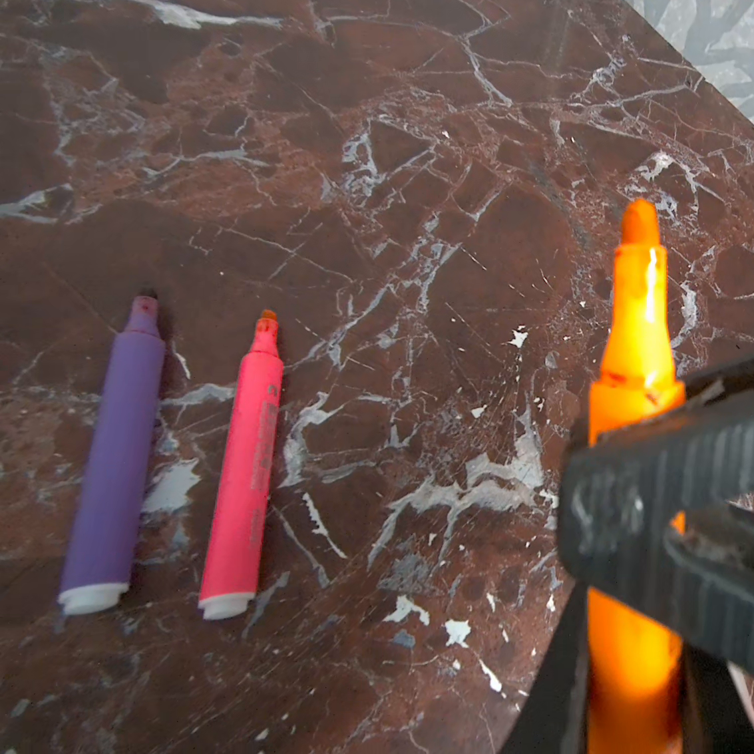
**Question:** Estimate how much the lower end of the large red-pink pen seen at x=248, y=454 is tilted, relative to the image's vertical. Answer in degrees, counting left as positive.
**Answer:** 8

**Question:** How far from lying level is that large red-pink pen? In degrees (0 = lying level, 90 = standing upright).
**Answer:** 0°

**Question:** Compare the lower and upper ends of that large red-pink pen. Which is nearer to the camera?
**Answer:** lower

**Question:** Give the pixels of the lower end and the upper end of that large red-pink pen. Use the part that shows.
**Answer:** x=224, y=618 and x=269, y=310

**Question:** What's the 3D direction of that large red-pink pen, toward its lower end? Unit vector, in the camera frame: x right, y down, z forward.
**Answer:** x=-0.01, y=0.89, z=-0.46

